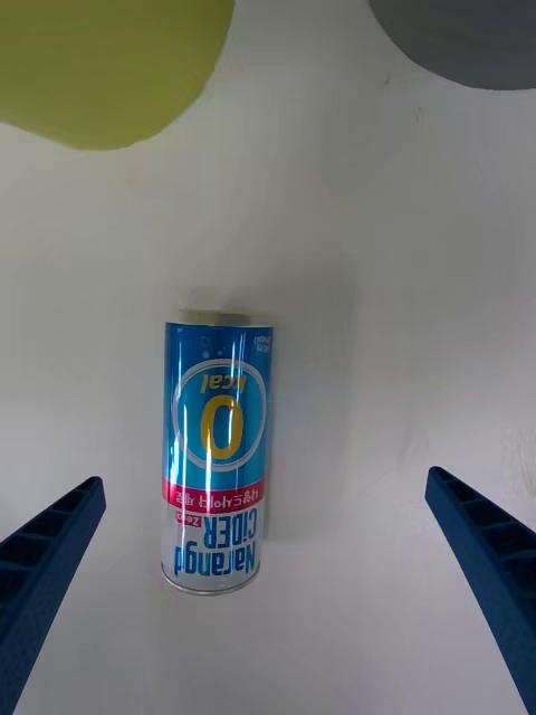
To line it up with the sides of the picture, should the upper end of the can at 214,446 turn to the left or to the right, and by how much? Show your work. Ends: upper 221,313; lower 206,594
Result: turn it left by 3°
